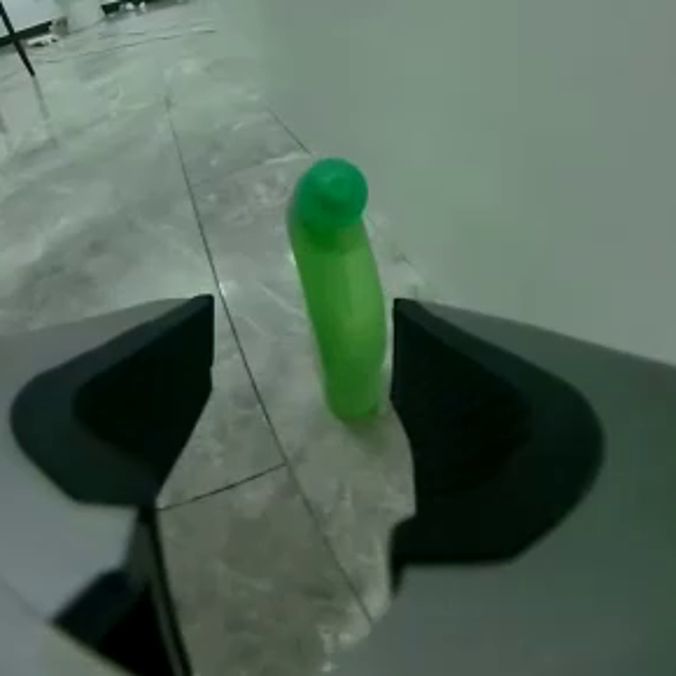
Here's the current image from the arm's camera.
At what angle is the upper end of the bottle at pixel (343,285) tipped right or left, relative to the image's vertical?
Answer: 9° left.
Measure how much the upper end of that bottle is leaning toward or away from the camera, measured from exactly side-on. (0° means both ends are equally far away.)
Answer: 52° toward the camera.
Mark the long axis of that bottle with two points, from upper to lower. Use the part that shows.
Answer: (323,159) and (363,422)
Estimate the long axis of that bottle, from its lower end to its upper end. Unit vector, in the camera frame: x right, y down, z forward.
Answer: x=-0.11, y=-0.60, z=-0.79
